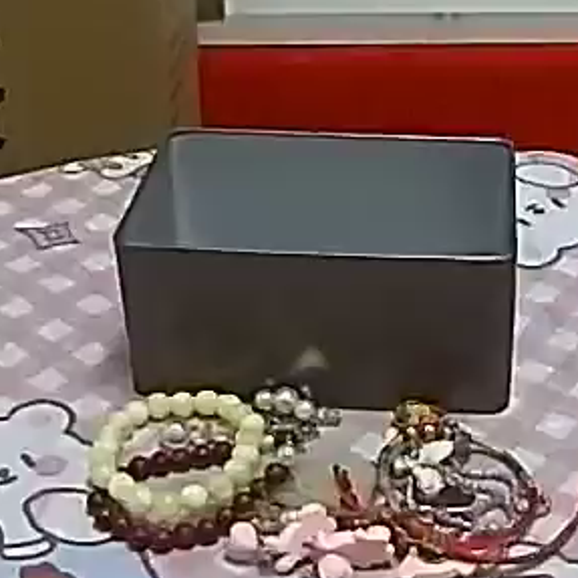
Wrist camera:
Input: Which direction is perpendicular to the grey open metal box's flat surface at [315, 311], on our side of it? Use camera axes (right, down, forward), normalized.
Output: x=-0.11, y=0.53, z=-0.84
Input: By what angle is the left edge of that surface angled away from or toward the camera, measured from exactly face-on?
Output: away from the camera by 6°
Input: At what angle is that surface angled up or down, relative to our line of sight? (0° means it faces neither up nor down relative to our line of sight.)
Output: down by 33°
